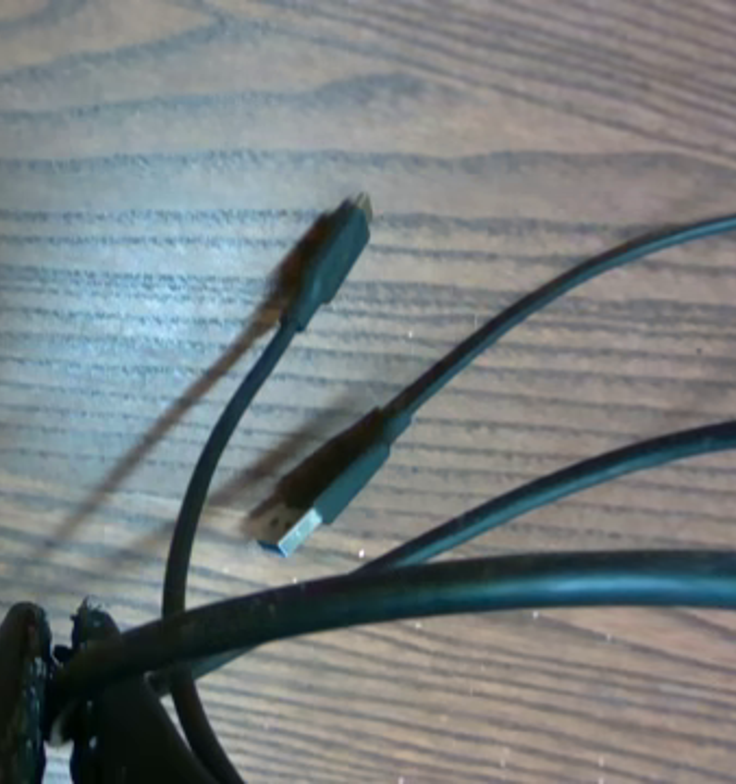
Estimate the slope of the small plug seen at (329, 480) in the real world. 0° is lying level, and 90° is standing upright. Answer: 0 degrees
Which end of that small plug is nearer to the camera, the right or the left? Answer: Left
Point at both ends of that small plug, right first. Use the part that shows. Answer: (399, 411) and (262, 545)
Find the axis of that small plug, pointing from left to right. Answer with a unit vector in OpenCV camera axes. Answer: x=0.65, y=-0.68, z=0.34
